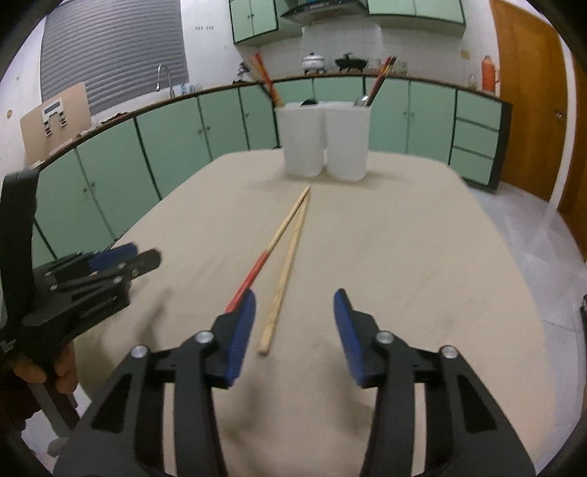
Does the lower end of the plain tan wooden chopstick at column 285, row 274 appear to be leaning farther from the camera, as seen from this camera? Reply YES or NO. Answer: NO
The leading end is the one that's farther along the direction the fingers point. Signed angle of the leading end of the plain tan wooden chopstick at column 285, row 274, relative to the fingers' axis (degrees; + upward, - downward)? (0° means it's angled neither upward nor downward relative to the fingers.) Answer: 24
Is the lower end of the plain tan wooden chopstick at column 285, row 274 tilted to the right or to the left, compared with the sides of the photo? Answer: Left.
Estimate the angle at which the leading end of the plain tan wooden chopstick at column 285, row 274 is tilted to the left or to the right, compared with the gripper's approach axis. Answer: 11 degrees right.
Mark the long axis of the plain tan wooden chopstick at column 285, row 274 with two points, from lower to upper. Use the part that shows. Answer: column 263, row 355 and column 308, row 193
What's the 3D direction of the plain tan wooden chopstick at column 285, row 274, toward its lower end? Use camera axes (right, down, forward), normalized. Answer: [-0.18, 0.61, -0.77]
